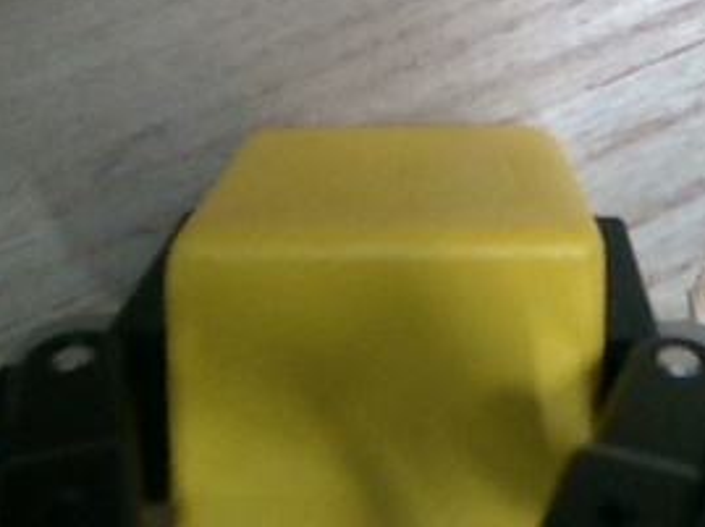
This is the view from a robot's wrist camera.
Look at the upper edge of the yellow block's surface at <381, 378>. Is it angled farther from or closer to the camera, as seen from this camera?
closer to the camera
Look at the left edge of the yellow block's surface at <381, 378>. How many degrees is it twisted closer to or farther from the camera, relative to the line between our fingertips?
closer to the camera by 1 deg
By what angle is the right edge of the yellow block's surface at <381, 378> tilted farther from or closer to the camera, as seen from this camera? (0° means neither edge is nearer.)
closer to the camera by 4 deg
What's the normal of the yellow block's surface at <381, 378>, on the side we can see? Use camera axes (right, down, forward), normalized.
[-0.10, 0.36, -0.93]
